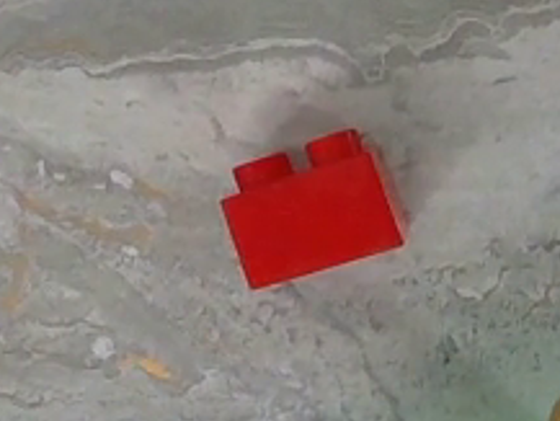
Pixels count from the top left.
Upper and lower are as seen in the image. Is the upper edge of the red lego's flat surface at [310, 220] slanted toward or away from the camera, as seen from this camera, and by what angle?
7° toward
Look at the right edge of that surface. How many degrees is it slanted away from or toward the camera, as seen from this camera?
8° toward
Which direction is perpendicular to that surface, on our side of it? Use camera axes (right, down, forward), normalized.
x=-0.17, y=0.10, z=-0.98
